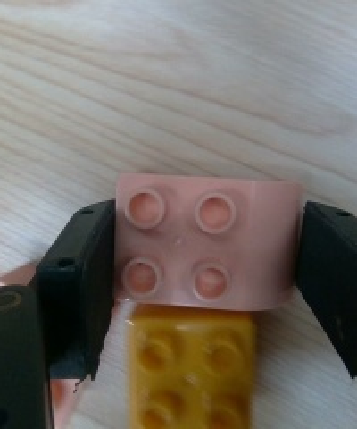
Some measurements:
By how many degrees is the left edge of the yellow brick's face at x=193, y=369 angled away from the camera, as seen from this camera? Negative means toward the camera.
0
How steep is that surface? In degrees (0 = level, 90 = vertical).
7°
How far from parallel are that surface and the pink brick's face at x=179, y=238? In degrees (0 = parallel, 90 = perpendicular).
7°
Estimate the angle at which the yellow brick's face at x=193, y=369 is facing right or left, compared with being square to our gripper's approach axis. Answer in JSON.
{"direction": "left", "degrees": 3}
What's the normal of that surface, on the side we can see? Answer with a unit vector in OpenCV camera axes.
x=-0.03, y=-0.01, z=-1.00
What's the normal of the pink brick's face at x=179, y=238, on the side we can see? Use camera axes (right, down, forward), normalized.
x=-0.10, y=0.09, z=-0.99
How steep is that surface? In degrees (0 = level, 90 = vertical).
2°
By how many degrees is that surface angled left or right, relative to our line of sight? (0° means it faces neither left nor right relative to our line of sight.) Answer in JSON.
{"direction": "left", "degrees": 5}
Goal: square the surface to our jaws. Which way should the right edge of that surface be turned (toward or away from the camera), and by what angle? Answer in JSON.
{"turn": "away", "degrees": 7}
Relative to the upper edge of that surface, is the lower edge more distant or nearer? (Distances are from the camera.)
more distant
